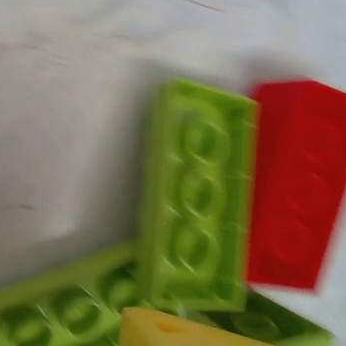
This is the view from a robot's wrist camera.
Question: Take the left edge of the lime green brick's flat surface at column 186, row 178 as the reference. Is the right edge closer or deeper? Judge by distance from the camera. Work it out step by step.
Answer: Normal (right, down, forward): x=0.62, y=0.05, z=-0.78
Result: deeper

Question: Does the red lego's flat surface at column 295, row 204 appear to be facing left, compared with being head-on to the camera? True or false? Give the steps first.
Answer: Normal (right, down, forward): x=0.55, y=0.11, z=-0.82
Result: false

